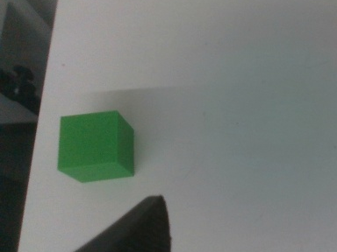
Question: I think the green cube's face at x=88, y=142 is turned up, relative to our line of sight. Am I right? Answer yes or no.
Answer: yes

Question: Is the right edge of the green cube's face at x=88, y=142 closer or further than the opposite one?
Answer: closer

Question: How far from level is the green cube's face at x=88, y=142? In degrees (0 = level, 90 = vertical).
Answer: 5 degrees

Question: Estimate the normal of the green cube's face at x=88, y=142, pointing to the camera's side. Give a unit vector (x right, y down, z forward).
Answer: [-0.19, -0.32, -0.93]

